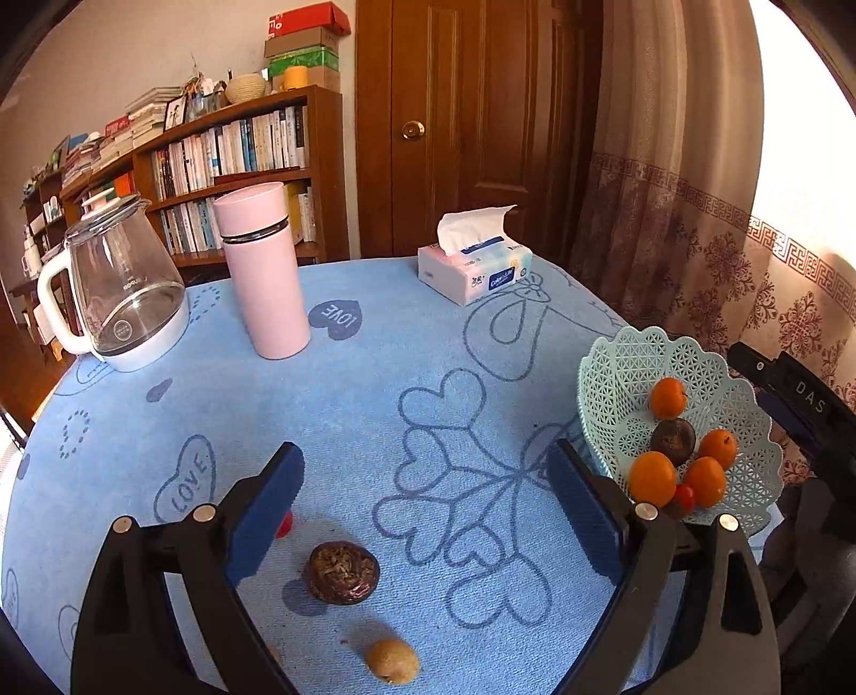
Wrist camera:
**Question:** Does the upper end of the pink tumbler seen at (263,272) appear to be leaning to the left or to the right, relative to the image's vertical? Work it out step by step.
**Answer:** Ends: upper (250,186); lower (283,358)
Result: to the left

